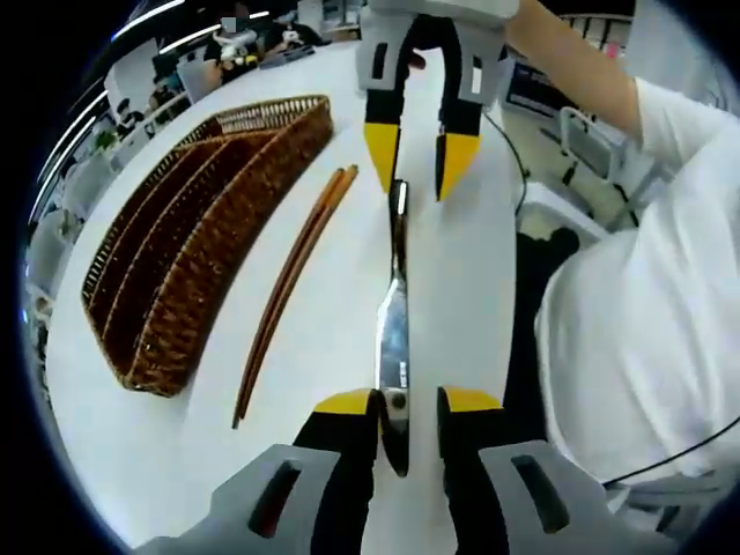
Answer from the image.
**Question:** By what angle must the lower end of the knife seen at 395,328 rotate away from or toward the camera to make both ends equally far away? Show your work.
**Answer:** Ends: lower 391,475; upper 399,179
Axis, upper to lower (right, down, forward): [-0.08, 0.87, -0.48]
Result: Turn it away from the camera by 26°

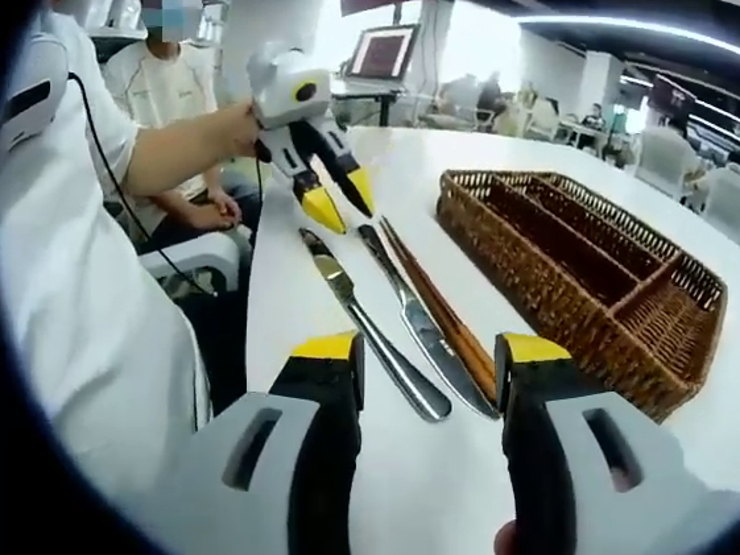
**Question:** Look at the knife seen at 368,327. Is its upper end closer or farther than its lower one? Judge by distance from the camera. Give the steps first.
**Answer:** Ends: upper 305,226; lower 442,420
Axis, lower to upper (right, down, forward): [-0.47, -0.60, 0.65]
Result: Farther

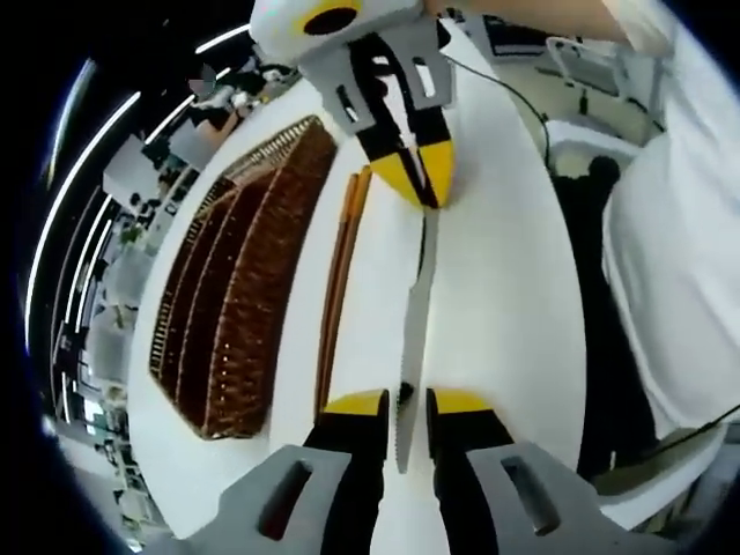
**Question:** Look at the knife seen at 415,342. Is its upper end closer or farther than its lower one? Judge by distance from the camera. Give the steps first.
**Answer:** Ends: upper 431,209; lower 395,472
Axis, lower to upper (right, down, forward): [0.19, -0.91, 0.38]
Result: Farther

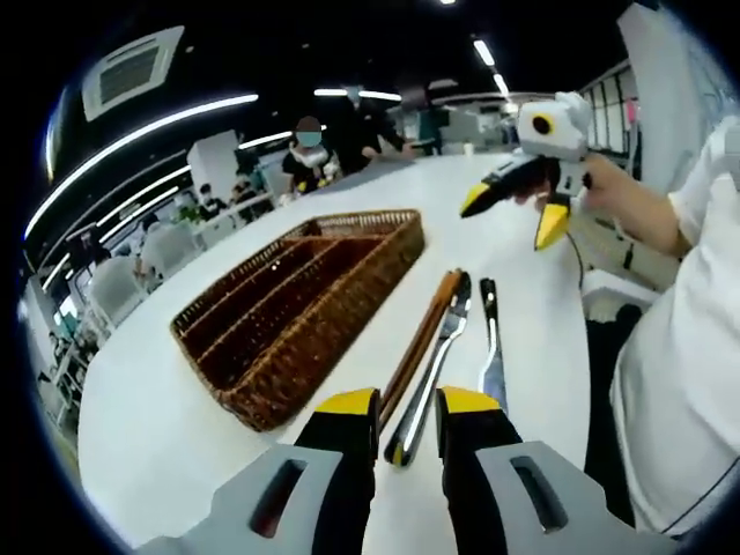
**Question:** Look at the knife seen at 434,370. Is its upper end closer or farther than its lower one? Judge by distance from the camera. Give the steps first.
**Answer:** Ends: upper 470,273; lower 391,463
Axis, lower to upper (right, down, forward): [0.49, -0.54, 0.69]
Result: Farther

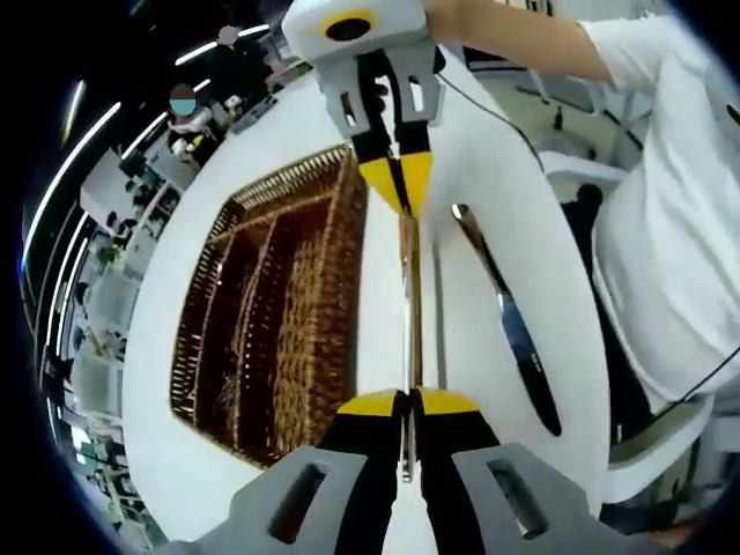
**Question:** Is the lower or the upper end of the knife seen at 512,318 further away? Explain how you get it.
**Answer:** Ends: lower 551,438; upper 456,203
Axis, upper to lower (right, down, forward): [0.16, 0.83, -0.53]
Result: The upper end

